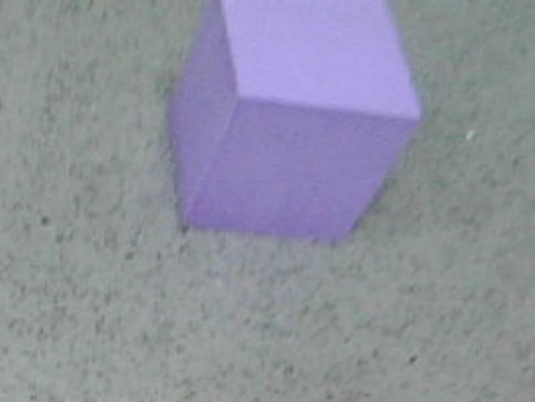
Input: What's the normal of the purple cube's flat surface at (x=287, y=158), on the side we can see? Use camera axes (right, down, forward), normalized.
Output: [0.14, 0.73, -0.67]
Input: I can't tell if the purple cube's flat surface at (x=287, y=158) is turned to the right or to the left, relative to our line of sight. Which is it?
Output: right
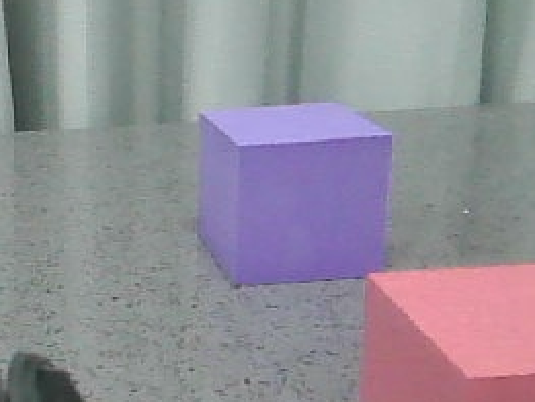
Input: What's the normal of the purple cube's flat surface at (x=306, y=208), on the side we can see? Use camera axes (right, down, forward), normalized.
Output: [0.29, 0.32, -0.90]
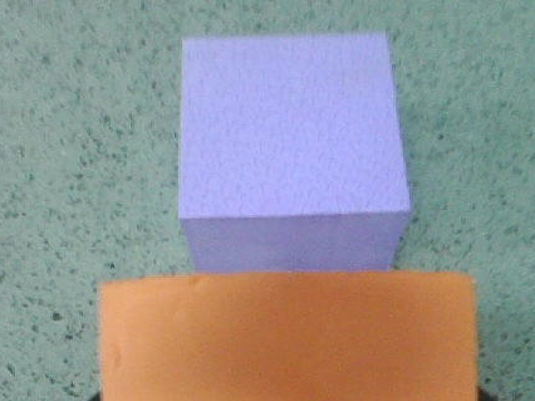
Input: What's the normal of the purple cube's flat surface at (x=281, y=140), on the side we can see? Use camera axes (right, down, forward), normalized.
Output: [-0.05, -0.52, -0.85]
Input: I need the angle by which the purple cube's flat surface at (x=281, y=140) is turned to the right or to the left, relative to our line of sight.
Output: 2° left
